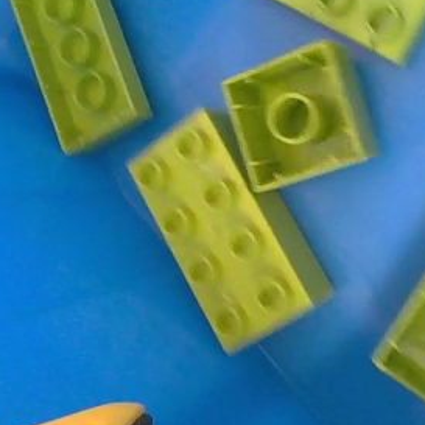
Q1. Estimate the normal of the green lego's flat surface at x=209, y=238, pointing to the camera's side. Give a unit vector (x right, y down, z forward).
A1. x=-0.47, y=0.09, z=-0.88

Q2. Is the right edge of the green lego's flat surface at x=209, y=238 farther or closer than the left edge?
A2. Closer

